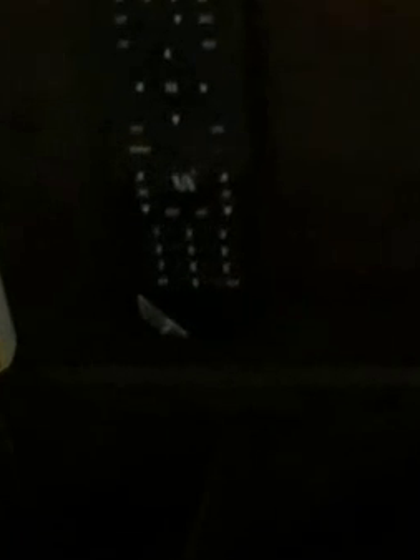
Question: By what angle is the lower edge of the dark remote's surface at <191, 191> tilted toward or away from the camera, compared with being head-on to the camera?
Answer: 28° away from the camera.

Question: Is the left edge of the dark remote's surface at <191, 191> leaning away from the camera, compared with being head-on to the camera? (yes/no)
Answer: Yes.

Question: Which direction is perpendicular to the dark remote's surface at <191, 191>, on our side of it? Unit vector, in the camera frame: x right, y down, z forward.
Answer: [-0.19, 0.51, -0.84]

